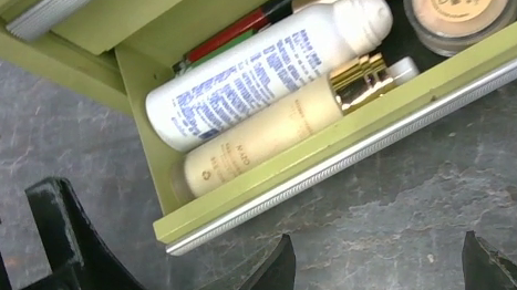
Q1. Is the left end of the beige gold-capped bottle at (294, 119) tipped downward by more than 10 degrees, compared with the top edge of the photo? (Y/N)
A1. Y

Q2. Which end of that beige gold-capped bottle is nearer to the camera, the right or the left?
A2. The right end.

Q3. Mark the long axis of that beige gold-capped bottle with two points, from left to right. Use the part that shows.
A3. (173, 187) and (410, 54)

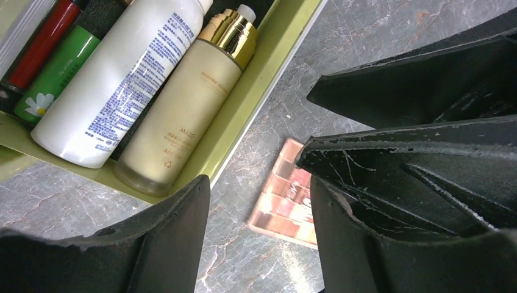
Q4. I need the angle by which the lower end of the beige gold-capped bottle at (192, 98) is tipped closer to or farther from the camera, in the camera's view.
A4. 6 degrees closer to the camera.

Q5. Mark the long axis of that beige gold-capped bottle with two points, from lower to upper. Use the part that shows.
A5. (134, 188) and (250, 8)

